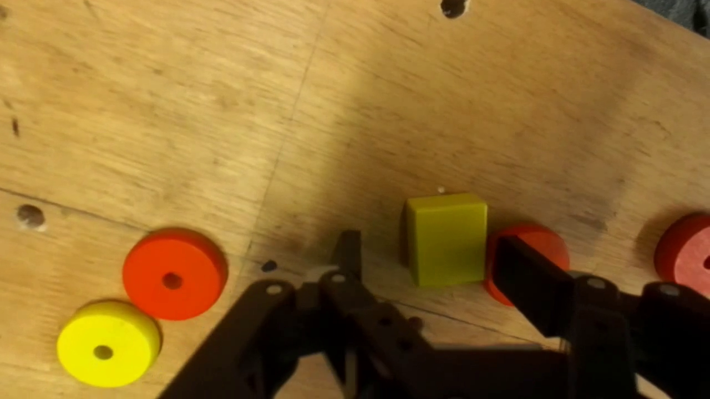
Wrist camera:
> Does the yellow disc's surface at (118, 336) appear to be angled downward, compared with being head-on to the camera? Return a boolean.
true
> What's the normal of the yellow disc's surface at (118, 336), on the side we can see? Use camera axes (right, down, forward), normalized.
[0.10, 0.30, -0.95]
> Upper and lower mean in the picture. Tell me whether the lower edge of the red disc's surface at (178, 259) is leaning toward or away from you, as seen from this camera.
away from me
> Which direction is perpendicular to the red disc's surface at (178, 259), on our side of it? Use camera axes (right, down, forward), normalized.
[0.08, 0.29, -0.95]
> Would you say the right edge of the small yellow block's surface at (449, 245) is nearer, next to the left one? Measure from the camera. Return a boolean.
false
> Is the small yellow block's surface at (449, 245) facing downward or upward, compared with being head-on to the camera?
downward
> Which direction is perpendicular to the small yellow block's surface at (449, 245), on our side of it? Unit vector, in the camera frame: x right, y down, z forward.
[0.09, 0.27, -0.96]
